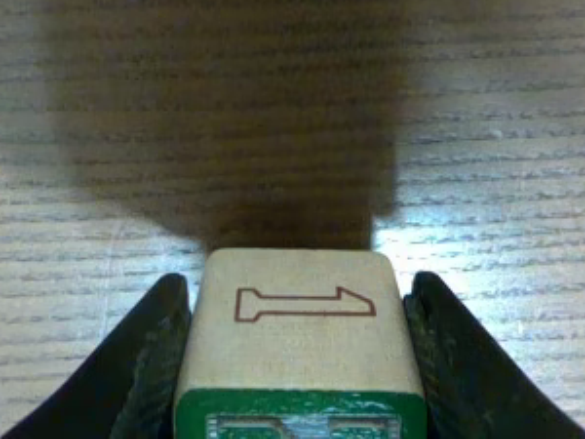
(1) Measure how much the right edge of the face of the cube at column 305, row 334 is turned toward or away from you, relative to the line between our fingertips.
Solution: Away by 1°
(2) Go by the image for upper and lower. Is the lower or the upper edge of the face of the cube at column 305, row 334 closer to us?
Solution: Lower
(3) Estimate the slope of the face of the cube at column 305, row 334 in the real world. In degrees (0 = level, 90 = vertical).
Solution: 84°
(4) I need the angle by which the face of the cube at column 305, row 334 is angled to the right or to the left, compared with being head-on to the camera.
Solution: Right by 4°
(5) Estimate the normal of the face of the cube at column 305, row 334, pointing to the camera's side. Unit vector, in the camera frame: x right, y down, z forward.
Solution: [0.03, -0.83, -0.56]
